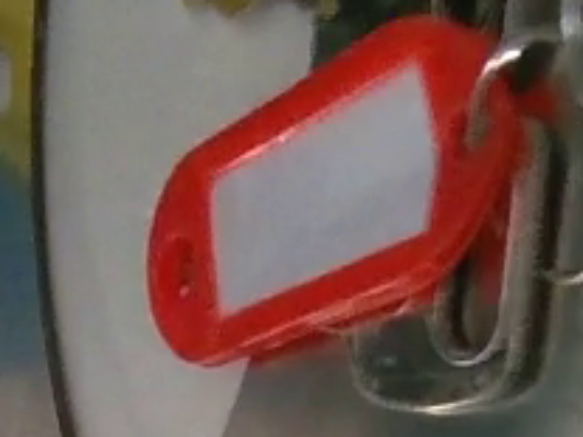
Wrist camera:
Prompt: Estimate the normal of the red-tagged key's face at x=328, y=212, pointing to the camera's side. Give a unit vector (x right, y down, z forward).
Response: [-0.74, -0.16, -0.66]

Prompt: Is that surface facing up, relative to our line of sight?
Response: yep

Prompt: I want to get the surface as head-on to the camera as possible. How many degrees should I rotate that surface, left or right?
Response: turn it right by 47 degrees

